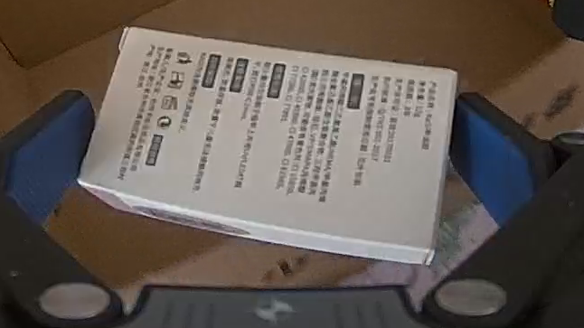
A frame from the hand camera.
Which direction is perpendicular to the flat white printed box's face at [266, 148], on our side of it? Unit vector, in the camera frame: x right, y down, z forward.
x=-0.11, y=-0.31, z=-0.95

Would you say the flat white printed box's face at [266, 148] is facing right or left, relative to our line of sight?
left

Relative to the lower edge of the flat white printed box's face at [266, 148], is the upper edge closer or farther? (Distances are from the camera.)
farther

